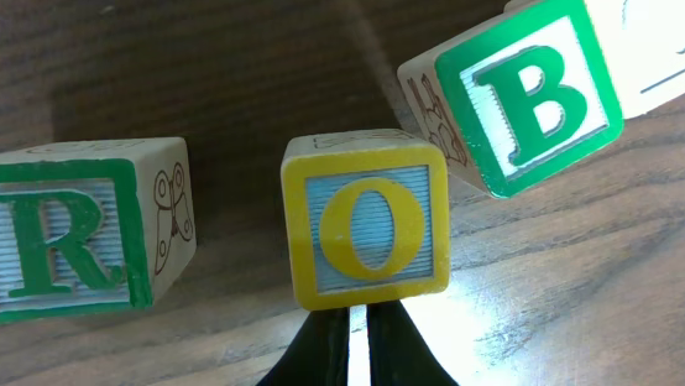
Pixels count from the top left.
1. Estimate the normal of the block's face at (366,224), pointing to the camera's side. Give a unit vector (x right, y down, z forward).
(0.09, 0.23, -0.97)
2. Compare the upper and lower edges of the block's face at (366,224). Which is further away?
lower
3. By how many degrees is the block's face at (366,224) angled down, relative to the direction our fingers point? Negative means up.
-17
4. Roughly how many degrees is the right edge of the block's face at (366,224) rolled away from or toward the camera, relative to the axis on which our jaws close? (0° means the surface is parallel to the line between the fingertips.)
7° away
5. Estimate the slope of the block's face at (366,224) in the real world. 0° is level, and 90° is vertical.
1°
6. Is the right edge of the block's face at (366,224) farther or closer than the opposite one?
farther
